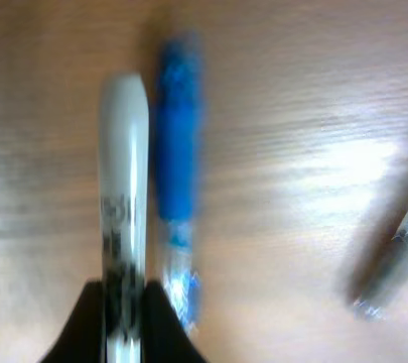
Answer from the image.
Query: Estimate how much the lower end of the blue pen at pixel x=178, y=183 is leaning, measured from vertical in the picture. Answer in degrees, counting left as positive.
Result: 1
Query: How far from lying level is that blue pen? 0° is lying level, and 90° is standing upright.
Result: 1°
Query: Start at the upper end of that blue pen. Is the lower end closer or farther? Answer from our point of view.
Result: farther
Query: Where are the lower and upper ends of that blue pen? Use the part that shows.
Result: x=176, y=330 and x=179, y=36
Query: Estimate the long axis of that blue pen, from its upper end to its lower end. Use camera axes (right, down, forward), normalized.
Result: x=-0.05, y=0.84, z=0.55
